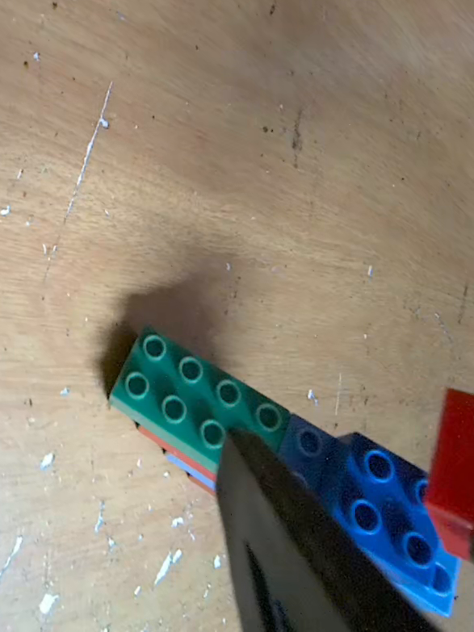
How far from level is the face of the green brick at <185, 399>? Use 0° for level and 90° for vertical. 61 degrees.
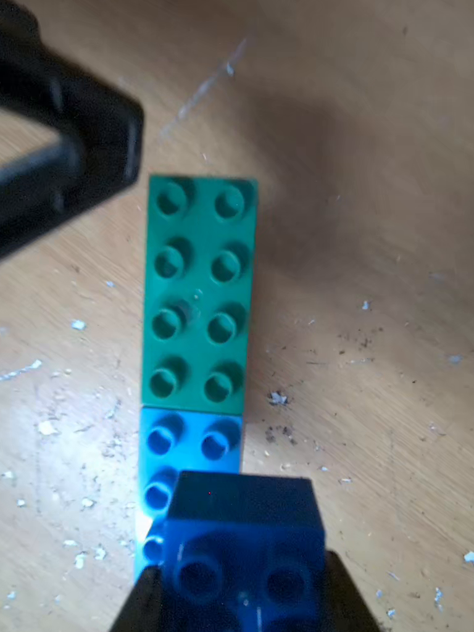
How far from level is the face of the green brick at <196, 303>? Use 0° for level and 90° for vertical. 4 degrees.
